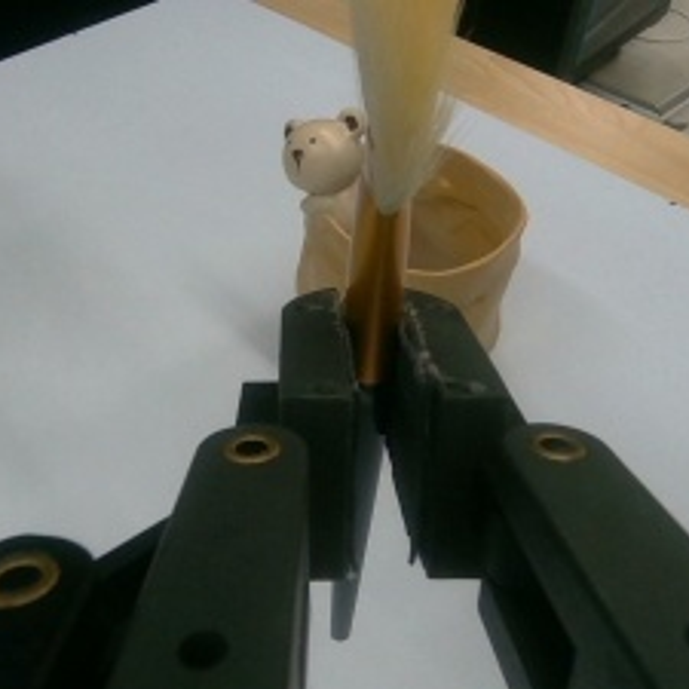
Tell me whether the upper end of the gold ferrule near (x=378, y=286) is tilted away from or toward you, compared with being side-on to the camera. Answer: Toward.
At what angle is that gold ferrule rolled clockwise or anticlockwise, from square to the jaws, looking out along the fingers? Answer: Clockwise by 3°.
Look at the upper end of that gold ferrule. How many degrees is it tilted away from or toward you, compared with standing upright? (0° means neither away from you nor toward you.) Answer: Away by 29°.
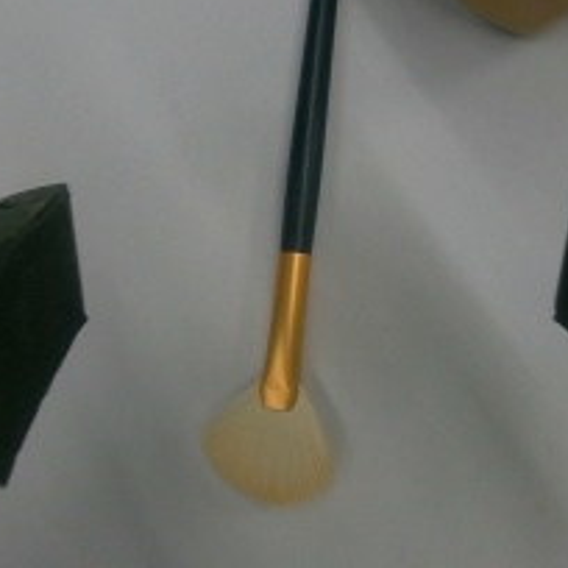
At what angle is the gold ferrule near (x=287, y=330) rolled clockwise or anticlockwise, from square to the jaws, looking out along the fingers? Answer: Clockwise by 7°.
